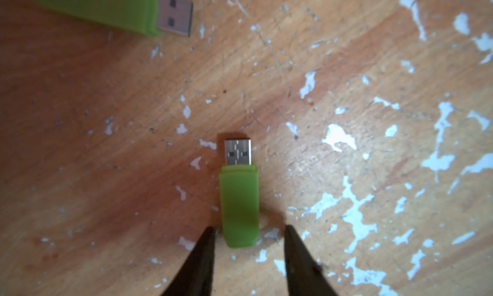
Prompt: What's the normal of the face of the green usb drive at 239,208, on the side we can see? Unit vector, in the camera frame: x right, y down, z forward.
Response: (0.05, 0.30, -0.95)

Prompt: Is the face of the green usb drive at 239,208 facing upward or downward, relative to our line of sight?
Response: down

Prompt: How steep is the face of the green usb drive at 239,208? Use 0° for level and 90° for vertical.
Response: 1°

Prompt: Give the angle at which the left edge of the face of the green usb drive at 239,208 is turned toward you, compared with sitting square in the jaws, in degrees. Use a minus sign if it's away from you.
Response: 4

